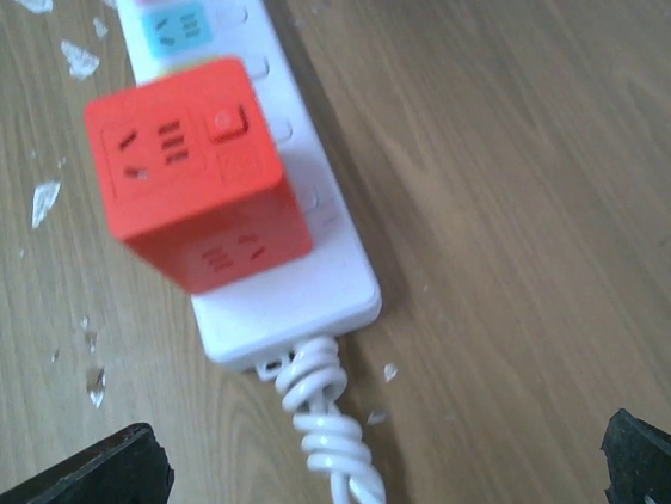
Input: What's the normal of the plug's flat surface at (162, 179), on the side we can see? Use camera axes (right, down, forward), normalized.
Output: (-0.11, -0.39, -0.91)
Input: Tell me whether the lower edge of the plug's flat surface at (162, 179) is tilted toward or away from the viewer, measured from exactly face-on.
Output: toward
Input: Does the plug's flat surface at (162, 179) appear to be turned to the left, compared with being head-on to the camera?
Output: yes
